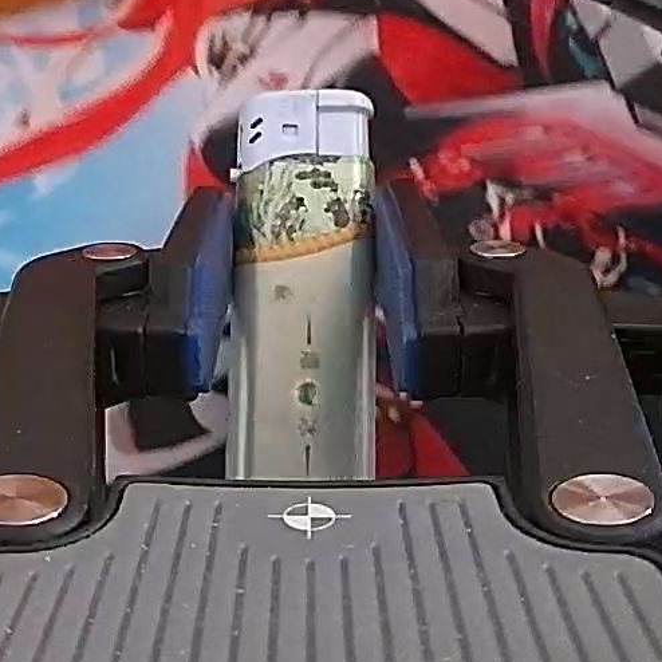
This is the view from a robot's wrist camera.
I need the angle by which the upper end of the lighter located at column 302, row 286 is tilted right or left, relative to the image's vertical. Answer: right by 2 degrees
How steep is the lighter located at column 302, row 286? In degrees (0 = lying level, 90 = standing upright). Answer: 18 degrees
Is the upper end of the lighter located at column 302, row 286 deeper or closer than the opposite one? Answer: deeper
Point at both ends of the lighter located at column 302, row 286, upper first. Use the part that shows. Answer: column 309, row 89 and column 295, row 482
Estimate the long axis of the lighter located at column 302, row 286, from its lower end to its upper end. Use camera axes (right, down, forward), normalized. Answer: [0.02, -0.97, 0.25]
